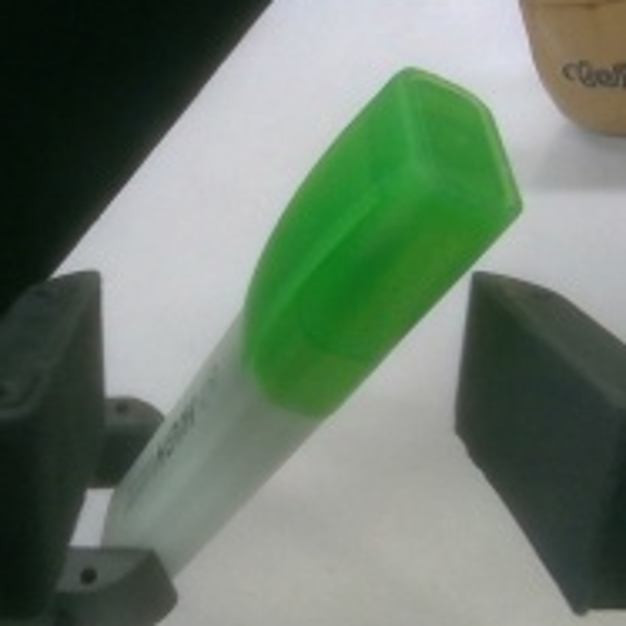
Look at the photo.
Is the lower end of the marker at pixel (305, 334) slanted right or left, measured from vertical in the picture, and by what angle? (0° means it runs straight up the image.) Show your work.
Ends: lower (125, 561); upper (486, 105)
Result: 38° left

